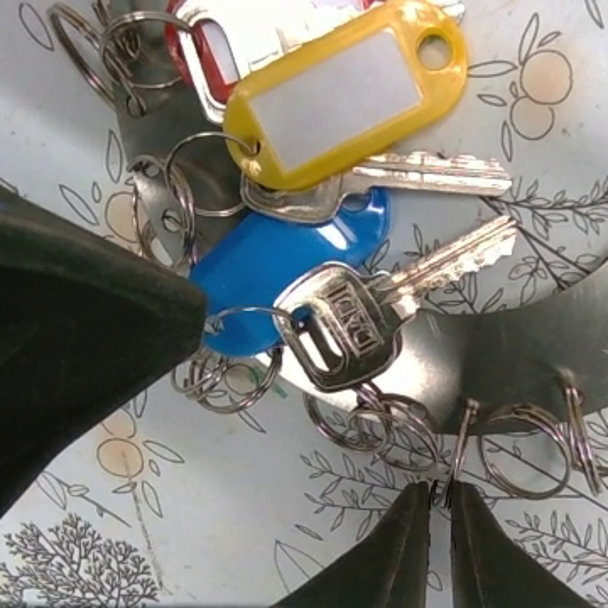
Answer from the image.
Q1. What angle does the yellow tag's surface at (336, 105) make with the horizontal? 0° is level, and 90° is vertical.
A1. 13 deg

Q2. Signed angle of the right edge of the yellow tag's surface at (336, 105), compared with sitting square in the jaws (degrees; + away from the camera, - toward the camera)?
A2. 5

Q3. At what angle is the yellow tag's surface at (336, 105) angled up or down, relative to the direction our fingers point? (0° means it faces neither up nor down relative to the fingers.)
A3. up by 32 deg

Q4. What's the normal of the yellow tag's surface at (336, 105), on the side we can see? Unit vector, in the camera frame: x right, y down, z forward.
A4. x=-0.12, y=0.15, z=-0.98

